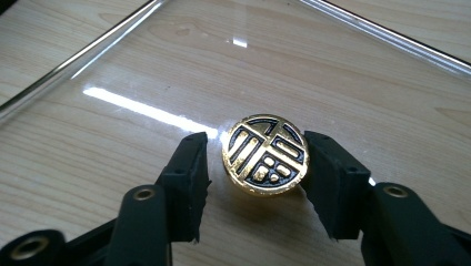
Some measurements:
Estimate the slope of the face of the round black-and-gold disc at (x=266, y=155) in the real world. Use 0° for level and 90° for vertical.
3°
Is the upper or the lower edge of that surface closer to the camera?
lower
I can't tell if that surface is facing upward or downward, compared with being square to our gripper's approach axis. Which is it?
up
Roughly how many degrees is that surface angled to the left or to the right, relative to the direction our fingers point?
left by 3°
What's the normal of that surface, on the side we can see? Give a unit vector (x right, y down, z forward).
(-0.02, -0.41, -0.91)
